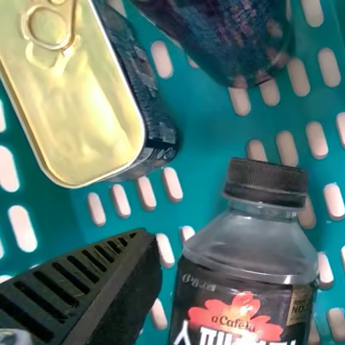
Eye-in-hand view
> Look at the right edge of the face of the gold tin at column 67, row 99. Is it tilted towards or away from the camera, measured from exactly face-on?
Towards.
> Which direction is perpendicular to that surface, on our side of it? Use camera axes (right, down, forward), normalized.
[-0.36, -0.01, -0.93]
